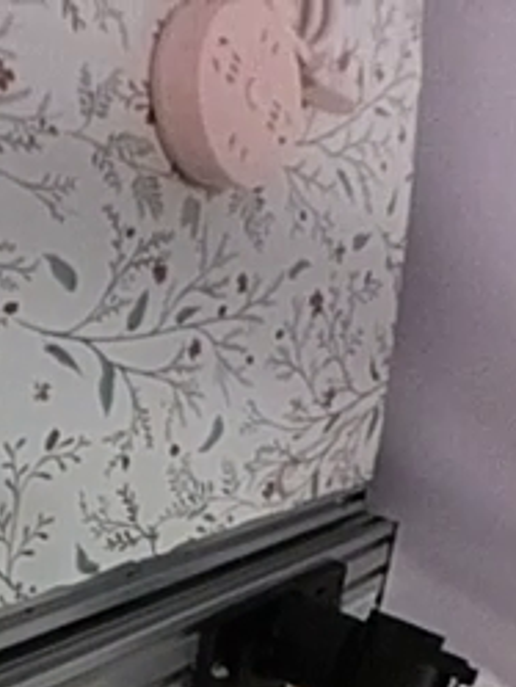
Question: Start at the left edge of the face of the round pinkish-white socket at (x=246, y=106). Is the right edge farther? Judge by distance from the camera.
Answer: yep

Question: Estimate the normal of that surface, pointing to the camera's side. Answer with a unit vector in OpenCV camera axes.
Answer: x=0.85, y=0.17, z=-0.49

